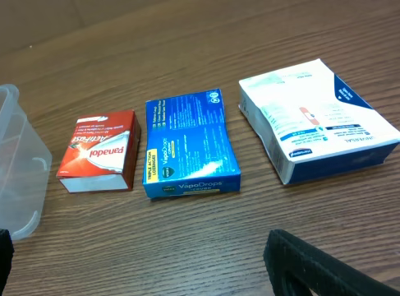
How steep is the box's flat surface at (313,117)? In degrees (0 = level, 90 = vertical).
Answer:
3 degrees
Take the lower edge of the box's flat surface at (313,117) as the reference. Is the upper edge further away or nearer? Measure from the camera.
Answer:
Further away
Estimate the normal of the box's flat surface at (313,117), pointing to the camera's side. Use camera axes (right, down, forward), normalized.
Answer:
(-0.05, -0.64, -0.77)
